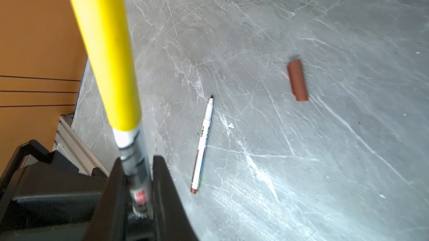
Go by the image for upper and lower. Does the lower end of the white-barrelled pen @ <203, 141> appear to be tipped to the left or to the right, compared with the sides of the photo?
Left
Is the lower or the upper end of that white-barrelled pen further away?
Lower
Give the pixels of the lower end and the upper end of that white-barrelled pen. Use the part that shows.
<193, 193> and <212, 96>
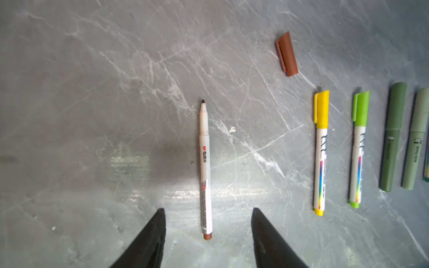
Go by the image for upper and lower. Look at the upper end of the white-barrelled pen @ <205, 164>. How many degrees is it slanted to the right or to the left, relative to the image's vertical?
2 degrees left
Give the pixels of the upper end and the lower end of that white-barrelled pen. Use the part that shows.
<203, 99> and <207, 240>
